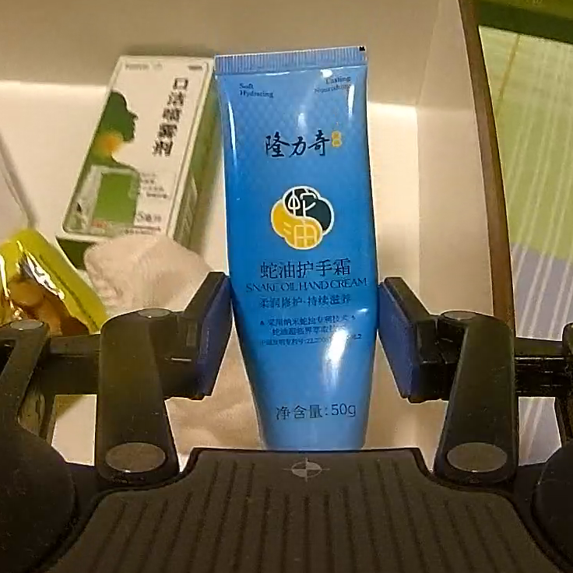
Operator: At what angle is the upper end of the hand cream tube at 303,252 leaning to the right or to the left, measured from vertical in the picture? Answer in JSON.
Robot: {"direction": "left", "degrees": 4}
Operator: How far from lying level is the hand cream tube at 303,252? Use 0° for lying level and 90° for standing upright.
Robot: 26°
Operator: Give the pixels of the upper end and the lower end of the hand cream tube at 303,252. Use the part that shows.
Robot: 289,50 and 318,452
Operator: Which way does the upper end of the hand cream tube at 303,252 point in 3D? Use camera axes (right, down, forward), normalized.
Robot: (-0.07, -1.00, -0.04)
